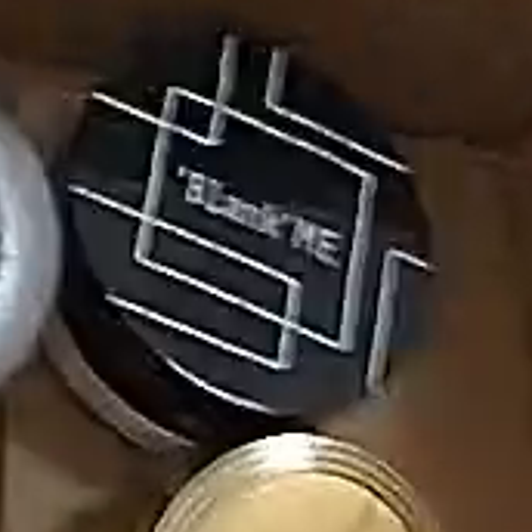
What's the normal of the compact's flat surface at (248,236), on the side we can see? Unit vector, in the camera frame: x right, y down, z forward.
x=0.45, y=-0.38, z=-0.81
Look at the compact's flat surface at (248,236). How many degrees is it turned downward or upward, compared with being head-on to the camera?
up by 26°
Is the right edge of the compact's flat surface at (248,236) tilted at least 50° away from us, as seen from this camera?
no
